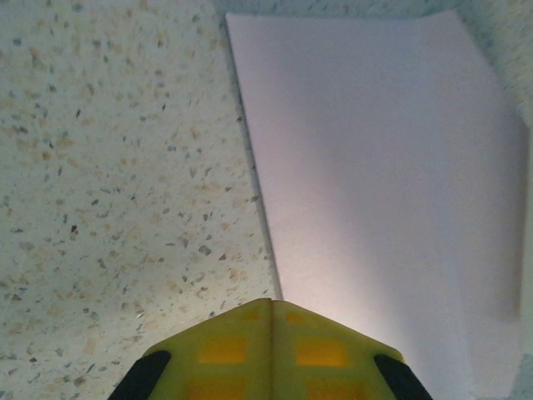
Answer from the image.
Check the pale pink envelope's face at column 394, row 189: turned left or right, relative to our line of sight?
right
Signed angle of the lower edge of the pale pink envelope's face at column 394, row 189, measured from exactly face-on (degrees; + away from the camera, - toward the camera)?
-2
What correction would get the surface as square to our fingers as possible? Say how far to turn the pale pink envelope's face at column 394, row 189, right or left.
turn it 29° left
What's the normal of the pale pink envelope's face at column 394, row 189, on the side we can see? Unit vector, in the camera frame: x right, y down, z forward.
(0.42, 0.00, -0.91)
